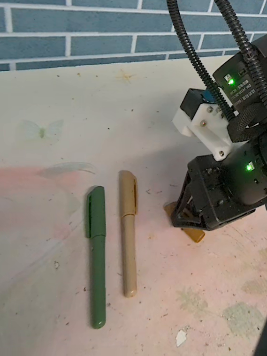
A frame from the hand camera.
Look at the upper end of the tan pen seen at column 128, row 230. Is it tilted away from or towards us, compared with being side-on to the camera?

Away

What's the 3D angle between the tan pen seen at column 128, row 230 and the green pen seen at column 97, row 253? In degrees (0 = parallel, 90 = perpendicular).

3°

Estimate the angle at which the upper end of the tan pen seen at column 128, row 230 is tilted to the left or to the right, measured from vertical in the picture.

1° left

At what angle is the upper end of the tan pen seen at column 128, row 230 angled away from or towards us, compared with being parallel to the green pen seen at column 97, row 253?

1° away

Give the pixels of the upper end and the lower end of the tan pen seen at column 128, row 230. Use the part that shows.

column 128, row 170 and column 129, row 297

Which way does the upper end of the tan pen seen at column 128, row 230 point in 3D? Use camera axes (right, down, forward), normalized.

x=-0.06, y=-0.81, z=0.58

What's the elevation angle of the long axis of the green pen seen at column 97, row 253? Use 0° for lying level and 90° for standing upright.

1°

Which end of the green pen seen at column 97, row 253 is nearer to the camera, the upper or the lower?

Lower

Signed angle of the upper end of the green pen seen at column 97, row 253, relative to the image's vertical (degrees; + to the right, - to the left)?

-1

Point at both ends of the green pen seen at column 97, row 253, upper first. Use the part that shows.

column 96, row 186 and column 99, row 328

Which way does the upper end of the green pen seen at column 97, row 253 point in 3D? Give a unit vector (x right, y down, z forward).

x=-0.12, y=-0.82, z=0.57

